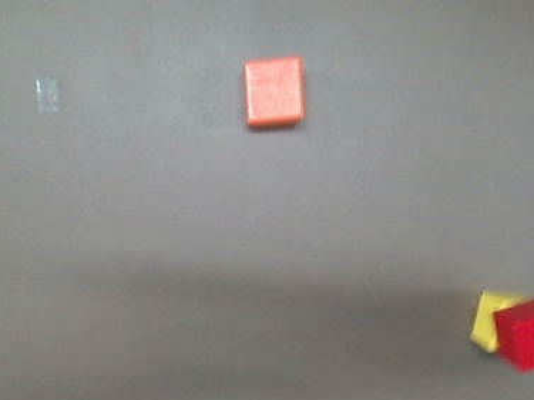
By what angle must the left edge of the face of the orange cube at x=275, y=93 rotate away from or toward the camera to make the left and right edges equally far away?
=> turn it away from the camera by 1°
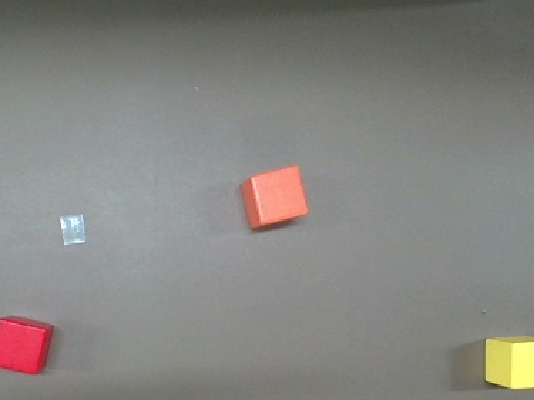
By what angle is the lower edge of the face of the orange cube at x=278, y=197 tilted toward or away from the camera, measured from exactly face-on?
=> toward by 6°
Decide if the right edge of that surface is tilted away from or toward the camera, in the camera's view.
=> away
